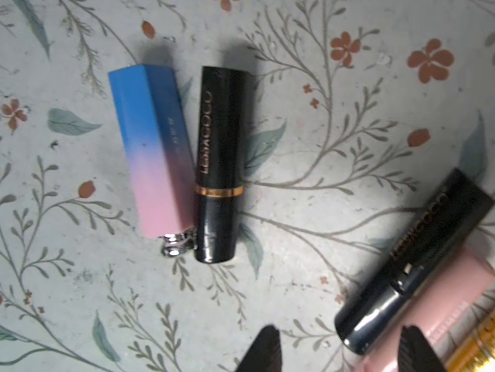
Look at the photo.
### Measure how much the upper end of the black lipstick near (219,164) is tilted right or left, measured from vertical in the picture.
3° right

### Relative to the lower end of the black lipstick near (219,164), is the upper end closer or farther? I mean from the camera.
Closer

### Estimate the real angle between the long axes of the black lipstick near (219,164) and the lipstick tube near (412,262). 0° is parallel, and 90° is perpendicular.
31°

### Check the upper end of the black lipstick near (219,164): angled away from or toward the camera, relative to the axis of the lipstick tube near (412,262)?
Away from the camera

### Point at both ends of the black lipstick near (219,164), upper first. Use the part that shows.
(224,67) and (214,263)

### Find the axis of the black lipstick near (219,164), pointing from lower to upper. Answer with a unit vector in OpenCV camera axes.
[0.05, -0.97, -0.26]

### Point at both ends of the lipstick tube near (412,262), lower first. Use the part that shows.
(344,344) and (475,183)

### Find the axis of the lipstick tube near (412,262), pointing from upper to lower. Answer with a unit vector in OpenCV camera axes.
[-0.51, 0.75, 0.41]

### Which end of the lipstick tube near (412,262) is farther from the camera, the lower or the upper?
The lower end

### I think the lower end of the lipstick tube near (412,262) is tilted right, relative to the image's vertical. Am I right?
No

